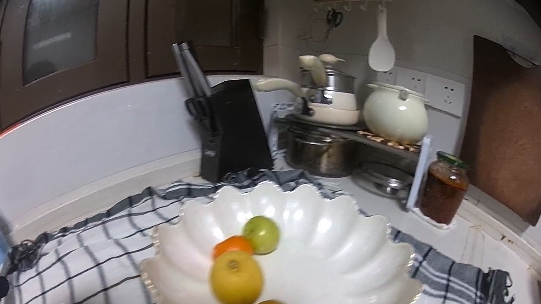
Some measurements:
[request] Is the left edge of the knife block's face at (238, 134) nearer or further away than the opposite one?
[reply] Nearer
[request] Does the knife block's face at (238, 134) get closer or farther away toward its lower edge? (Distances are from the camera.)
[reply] Farther away
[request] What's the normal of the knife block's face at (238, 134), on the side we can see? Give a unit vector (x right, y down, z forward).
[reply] (0.66, 0.20, -0.73)
